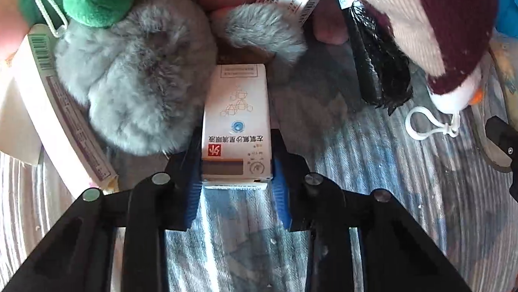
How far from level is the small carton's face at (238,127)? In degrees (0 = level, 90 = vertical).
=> 1 degree.
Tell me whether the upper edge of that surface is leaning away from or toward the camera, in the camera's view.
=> Away.
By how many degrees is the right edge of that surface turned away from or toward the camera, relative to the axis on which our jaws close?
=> 3 degrees toward.
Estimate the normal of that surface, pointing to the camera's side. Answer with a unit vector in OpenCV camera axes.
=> x=0.05, y=-0.25, z=-0.97
